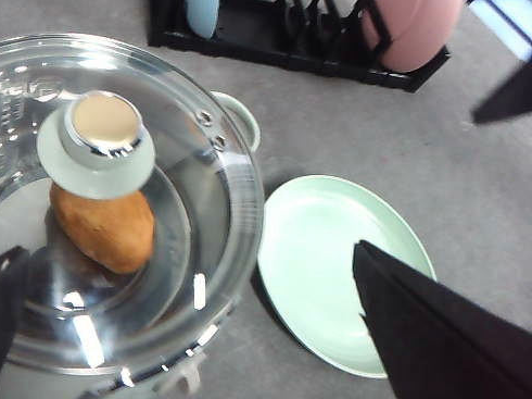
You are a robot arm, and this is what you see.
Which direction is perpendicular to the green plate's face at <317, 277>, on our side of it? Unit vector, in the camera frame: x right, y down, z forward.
x=0.41, y=-0.49, z=-0.77
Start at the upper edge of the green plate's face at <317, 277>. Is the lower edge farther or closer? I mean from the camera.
Closer
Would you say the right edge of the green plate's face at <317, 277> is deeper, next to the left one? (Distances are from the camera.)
Yes
